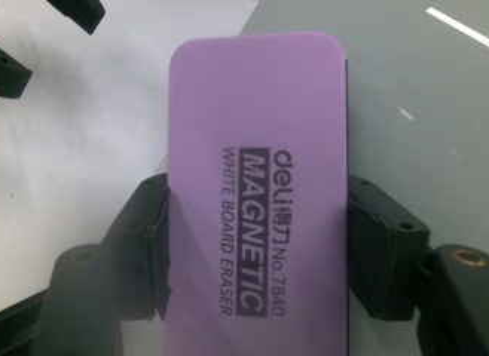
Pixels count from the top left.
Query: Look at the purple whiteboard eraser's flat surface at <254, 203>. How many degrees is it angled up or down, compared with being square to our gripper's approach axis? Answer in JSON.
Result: {"direction": "up", "degrees": 20}
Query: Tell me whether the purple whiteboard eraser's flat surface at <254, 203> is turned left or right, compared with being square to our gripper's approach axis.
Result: Left
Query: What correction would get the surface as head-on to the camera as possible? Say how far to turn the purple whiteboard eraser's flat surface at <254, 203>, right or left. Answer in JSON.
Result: {"turn": "right", "degrees": 3}
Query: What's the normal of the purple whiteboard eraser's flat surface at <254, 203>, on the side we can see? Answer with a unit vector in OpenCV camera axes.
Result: (-0.09, -0.03, -1.00)
